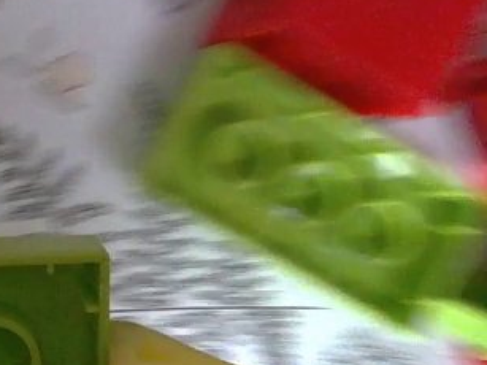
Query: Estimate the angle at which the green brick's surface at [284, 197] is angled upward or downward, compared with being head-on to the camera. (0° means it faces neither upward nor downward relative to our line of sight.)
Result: 11° downward
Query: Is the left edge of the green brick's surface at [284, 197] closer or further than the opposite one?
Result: closer
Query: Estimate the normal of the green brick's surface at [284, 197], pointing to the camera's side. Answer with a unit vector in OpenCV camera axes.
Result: x=0.44, y=0.15, z=-0.89
